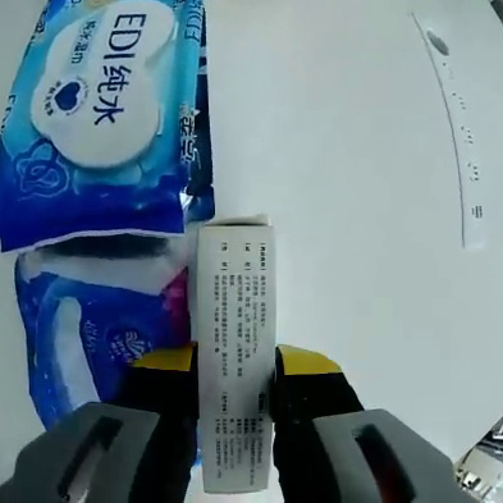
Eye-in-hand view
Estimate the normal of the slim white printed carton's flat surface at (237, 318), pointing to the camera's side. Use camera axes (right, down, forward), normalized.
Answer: (0.12, -0.18, -0.98)
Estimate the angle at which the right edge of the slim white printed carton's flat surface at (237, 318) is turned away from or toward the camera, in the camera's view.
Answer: away from the camera by 4 deg
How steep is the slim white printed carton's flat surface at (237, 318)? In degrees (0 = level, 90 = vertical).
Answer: 16 deg
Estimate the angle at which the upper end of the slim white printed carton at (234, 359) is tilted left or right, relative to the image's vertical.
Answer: 0 deg
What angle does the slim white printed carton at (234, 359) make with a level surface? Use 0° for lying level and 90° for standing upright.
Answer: 13 deg
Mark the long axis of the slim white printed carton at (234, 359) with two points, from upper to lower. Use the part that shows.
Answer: (236, 219) and (233, 494)
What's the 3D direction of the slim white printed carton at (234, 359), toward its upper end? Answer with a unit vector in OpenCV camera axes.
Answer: (0.00, -0.99, 0.16)
